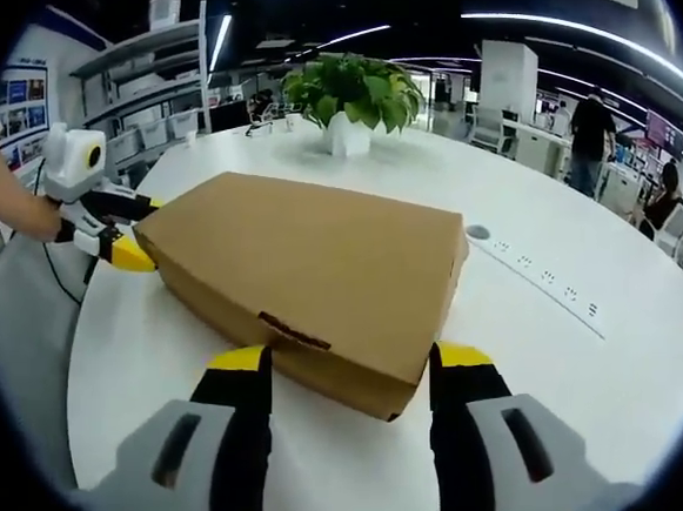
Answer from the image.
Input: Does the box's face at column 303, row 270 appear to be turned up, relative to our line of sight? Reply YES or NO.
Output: YES
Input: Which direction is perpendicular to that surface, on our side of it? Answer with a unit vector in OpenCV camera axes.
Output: x=-0.05, y=-0.77, z=-0.64
